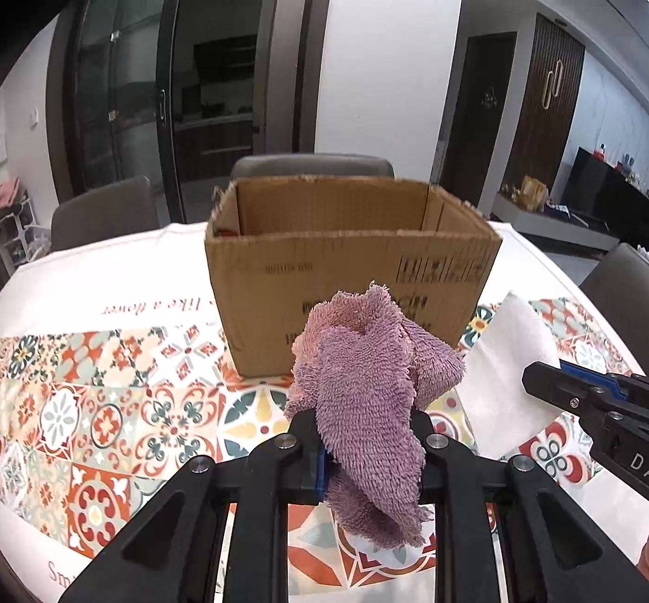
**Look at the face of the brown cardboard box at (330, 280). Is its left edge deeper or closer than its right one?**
Closer.

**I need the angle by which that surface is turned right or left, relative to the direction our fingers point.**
Right by 13 deg.

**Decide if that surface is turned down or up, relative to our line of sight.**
Down.

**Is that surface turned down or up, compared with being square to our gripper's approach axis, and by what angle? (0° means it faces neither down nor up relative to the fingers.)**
Down by 29 deg.

